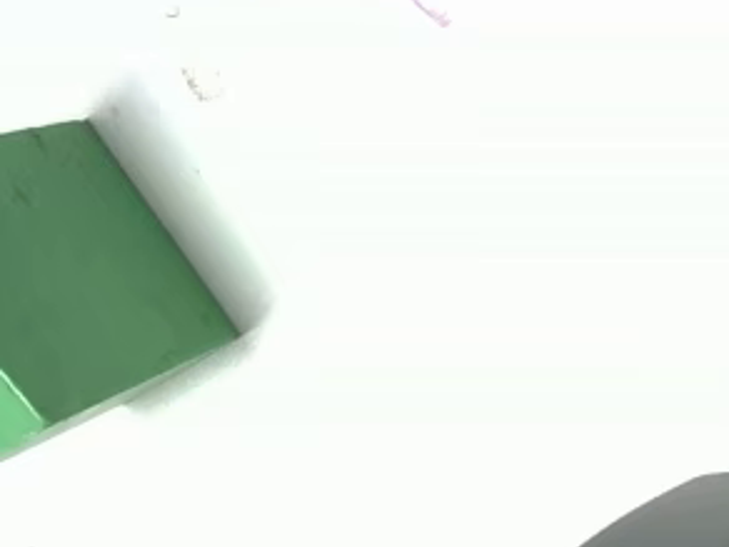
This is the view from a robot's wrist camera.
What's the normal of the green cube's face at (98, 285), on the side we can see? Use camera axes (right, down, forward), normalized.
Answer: (0.62, -0.35, -0.70)
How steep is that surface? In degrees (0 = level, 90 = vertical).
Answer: 87 degrees.
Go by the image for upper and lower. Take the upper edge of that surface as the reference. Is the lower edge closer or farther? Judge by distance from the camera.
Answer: Closer.
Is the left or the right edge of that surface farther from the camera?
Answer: Right.
